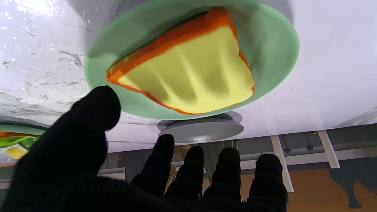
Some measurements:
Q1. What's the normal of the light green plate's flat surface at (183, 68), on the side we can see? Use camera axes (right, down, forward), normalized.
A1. [0.03, 0.91, -0.42]

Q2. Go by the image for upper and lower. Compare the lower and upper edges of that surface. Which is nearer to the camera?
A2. the upper edge

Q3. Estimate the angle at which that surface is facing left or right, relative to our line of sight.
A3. right by 1 degree

